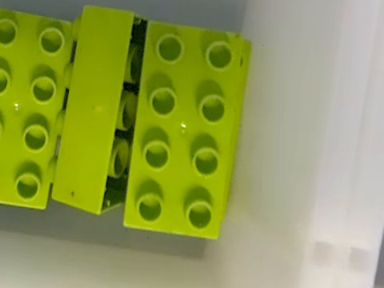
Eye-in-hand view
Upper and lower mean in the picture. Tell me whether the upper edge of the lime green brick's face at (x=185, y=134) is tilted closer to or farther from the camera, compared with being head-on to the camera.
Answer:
closer
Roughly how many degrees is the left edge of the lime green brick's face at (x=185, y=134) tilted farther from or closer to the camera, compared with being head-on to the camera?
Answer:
closer by 10°
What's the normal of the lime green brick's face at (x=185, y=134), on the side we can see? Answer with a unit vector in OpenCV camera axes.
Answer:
[0.18, 0.15, -0.97]
